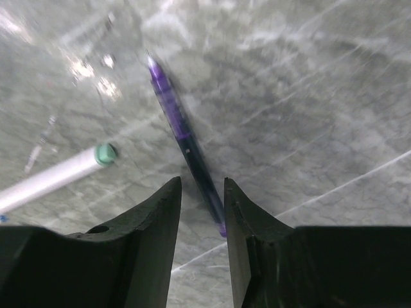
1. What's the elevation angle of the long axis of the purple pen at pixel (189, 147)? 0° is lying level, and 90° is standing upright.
0 deg
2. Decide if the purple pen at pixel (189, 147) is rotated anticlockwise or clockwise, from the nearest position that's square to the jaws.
Anticlockwise
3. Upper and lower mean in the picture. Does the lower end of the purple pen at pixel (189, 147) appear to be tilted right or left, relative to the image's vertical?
Right
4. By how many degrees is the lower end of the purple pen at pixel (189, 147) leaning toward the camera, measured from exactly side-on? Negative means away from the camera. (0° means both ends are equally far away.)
-24
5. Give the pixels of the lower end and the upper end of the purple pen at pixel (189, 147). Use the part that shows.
(228, 235) and (148, 54)
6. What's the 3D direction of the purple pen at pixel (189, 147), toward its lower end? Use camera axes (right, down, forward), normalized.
(0.35, 0.85, 0.39)
